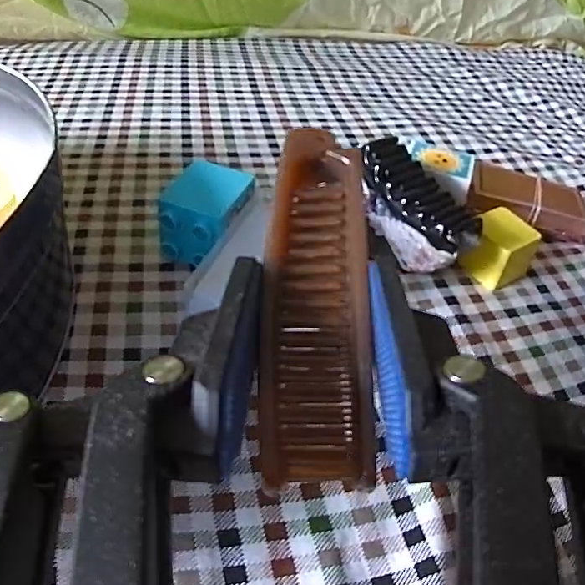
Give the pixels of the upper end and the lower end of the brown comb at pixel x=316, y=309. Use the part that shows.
x=318, y=128 and x=315, y=488

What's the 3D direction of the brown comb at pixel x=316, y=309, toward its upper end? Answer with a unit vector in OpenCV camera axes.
(0.03, -0.92, 0.40)

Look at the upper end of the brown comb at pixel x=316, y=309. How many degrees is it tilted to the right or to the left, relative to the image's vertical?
0 degrees

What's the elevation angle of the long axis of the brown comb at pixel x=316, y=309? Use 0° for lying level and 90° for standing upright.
21 degrees

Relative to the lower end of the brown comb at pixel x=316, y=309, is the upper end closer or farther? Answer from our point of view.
farther

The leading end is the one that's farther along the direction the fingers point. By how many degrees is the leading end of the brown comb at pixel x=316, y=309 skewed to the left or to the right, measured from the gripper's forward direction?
1 degree right

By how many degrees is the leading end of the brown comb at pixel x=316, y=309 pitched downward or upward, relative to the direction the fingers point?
35 degrees up

